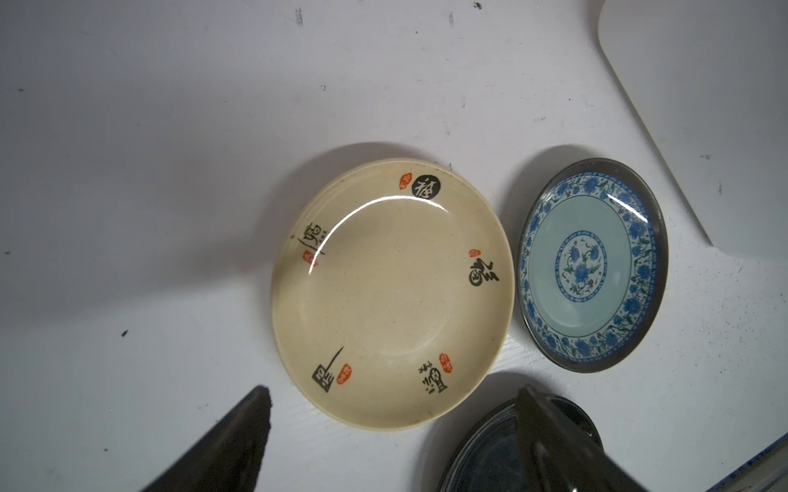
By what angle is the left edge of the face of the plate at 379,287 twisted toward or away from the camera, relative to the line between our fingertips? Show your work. Normal (right, down, forward): (0.30, 0.07, -0.95)
Line between the fingertips: (1.00, 0.00, 0.02)
Result: toward by 16°
